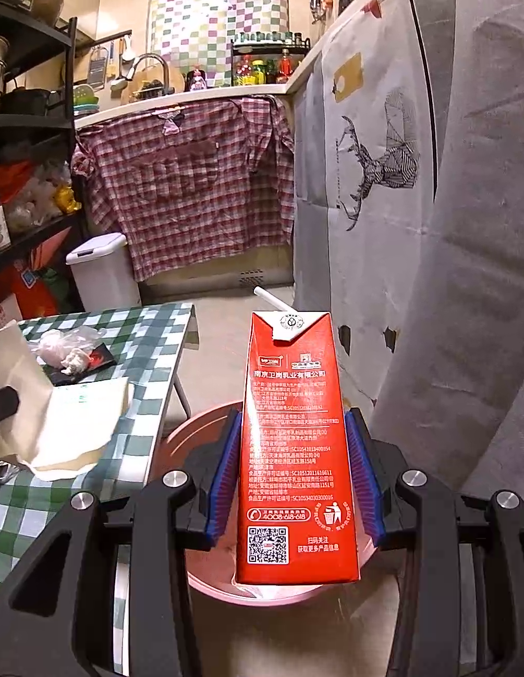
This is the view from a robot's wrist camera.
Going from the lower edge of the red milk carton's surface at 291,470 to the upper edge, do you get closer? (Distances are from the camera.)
Nope
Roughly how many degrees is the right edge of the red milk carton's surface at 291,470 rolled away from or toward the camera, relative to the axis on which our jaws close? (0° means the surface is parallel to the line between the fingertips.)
Away from the camera by 2°
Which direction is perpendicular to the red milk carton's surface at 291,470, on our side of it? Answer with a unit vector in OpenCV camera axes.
(-0.03, -0.69, -0.72)
